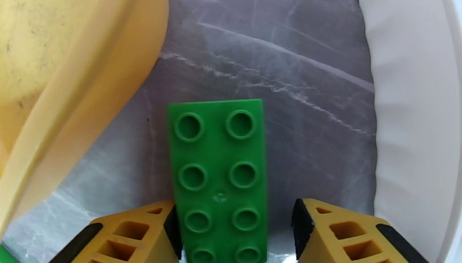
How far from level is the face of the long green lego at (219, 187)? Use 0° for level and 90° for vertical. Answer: 2 degrees.
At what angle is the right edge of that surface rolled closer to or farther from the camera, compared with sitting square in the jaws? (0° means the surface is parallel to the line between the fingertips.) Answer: 2 degrees farther.
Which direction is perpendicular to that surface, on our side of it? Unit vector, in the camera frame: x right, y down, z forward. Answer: x=0.01, y=0.06, z=-1.00
